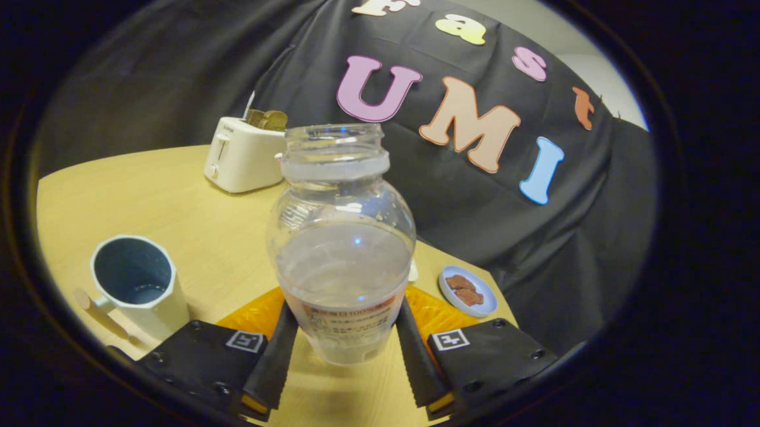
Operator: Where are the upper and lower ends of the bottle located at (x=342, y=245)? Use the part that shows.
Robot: (x=333, y=124) and (x=354, y=363)
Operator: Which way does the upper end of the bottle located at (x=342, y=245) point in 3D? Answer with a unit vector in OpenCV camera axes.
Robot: (-0.04, -0.99, -0.16)
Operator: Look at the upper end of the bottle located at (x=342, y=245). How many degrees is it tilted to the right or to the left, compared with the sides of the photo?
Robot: 5° left
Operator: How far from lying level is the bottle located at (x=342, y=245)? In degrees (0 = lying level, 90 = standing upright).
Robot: 58°
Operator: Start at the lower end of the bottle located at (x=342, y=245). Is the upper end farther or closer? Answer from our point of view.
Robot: closer
